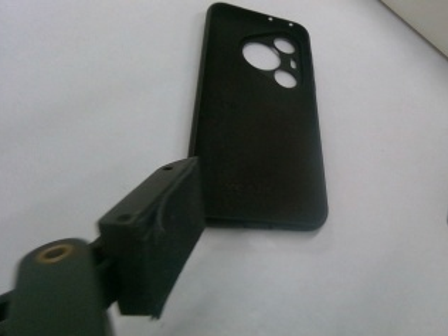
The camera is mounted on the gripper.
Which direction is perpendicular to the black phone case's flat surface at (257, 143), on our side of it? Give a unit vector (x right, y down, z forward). (0.13, -0.49, -0.86)
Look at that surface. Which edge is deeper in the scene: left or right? the right edge
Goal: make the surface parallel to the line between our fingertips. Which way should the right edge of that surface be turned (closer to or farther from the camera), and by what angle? turn it closer to the camera by 19 deg
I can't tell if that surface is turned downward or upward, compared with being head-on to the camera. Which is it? upward
